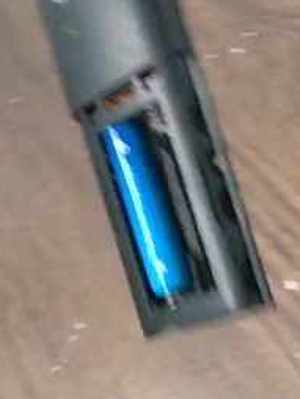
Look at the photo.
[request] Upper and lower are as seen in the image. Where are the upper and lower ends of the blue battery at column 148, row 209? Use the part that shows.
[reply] column 121, row 122 and column 174, row 295
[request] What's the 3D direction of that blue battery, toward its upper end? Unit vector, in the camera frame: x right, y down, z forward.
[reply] x=-0.29, y=-0.93, z=0.21
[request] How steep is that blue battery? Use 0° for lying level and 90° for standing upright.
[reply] 19°.
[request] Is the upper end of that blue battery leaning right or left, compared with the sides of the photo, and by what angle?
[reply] Left by 17°.
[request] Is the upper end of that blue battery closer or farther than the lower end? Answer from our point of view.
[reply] Farther.
